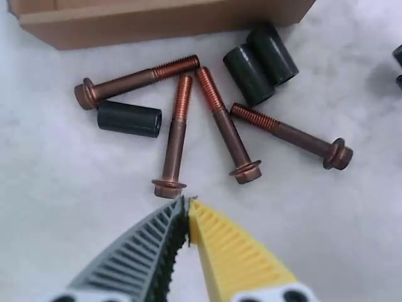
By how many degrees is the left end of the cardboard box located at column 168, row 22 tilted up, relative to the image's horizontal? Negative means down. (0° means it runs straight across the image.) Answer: -4
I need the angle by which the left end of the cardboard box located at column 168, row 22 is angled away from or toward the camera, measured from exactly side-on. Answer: Toward by 7°
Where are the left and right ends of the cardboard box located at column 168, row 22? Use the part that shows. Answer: column 15, row 32 and column 313, row 13
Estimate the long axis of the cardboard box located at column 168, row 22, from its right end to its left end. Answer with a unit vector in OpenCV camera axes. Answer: [-0.98, 0.14, -0.16]
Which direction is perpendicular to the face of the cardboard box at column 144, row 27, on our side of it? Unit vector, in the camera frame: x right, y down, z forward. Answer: [0.13, 0.99, 0.05]
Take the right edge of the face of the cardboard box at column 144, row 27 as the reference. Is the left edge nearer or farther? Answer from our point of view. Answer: Nearer
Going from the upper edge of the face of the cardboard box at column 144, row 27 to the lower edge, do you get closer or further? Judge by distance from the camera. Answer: Further
